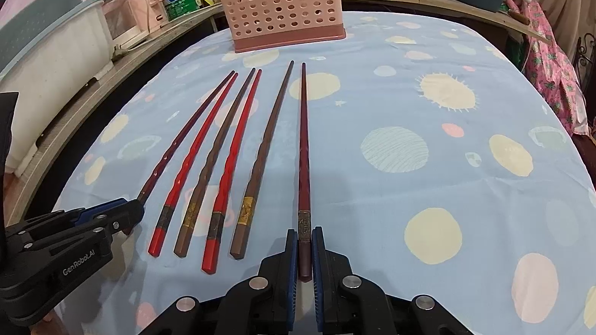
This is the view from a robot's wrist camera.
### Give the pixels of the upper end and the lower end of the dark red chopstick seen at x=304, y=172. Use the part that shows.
x=303, y=62 and x=305, y=281

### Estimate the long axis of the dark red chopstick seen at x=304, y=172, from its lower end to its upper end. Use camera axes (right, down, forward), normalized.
[0.01, -0.75, 0.66]

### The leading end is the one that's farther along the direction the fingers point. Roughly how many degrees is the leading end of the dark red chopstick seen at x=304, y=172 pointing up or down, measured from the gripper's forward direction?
37 degrees up.

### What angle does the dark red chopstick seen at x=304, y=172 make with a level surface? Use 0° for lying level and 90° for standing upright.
1 degree.

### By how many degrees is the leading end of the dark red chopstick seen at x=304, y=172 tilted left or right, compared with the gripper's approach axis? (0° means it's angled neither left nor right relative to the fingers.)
1 degree left.

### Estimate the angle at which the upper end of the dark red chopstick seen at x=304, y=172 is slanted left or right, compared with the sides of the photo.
0 degrees.

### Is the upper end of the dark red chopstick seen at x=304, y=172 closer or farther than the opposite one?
Farther.

